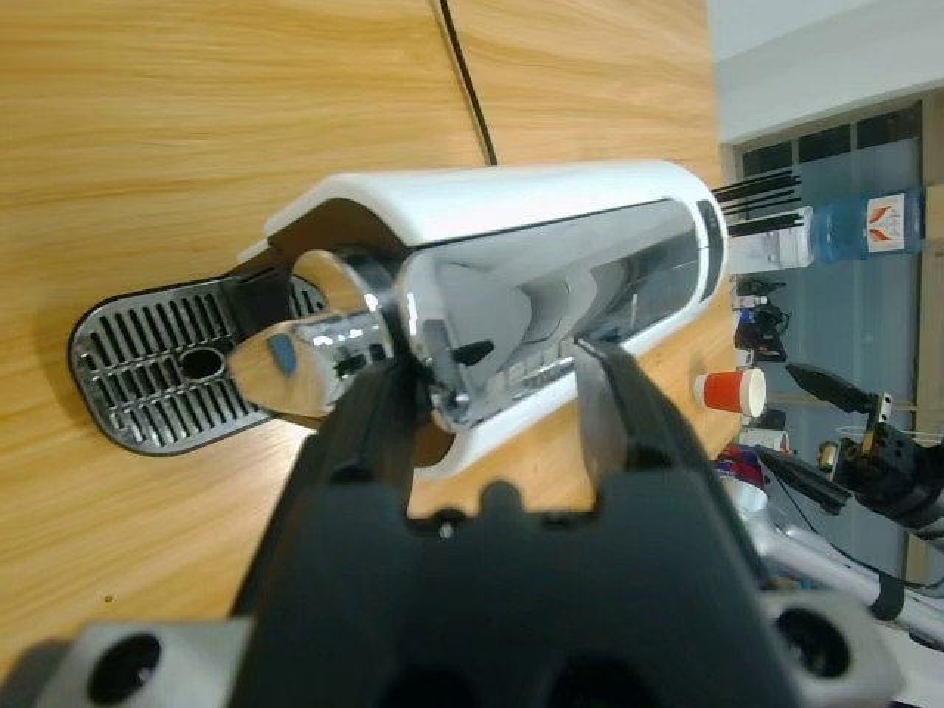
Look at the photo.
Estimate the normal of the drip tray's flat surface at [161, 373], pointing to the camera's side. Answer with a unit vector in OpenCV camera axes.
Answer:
(0.68, 0.03, -0.74)
